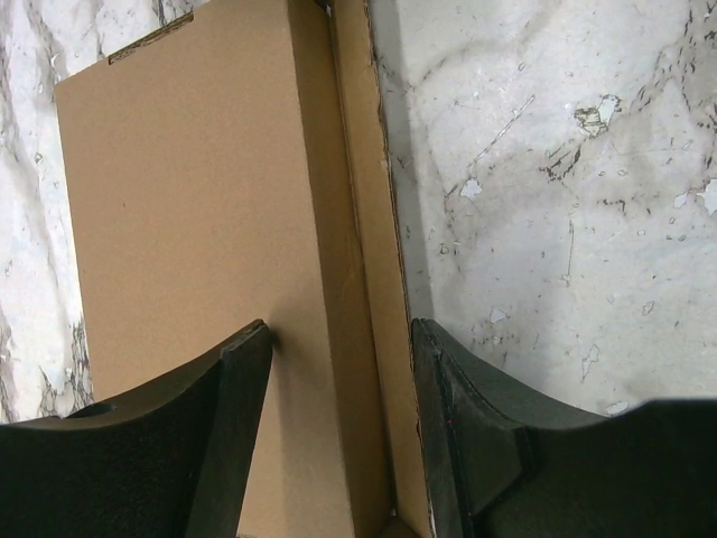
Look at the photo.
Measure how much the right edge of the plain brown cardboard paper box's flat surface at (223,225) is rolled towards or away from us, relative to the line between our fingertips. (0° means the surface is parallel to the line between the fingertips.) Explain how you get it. Normal (right, down, forward): (-0.45, 0.04, -0.89)
Line between the fingertips: (1.00, -0.01, 0.00)
Result: towards us by 26 degrees
